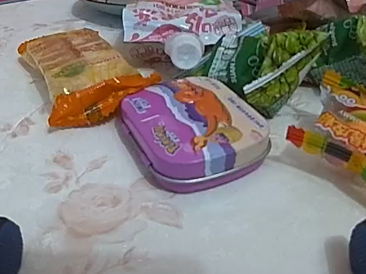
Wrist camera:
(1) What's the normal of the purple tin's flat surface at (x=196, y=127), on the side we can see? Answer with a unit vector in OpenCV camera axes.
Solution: x=-0.01, y=-0.80, z=-0.60
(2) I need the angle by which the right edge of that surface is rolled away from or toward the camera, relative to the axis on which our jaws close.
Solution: 1° toward the camera.
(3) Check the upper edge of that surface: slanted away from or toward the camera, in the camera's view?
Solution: Away from the camera.
